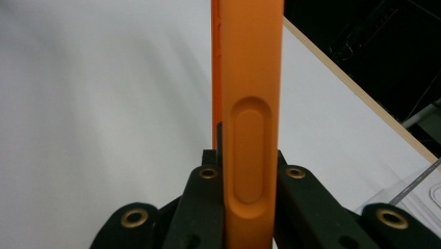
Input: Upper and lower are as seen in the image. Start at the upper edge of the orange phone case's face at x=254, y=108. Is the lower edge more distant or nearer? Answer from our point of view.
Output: more distant
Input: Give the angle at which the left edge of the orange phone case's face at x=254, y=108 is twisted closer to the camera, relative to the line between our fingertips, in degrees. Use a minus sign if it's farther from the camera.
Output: -1
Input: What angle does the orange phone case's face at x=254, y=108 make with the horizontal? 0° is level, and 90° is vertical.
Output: 61 degrees
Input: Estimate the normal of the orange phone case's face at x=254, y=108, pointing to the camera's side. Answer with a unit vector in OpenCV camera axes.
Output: [-0.01, 0.29, -0.96]
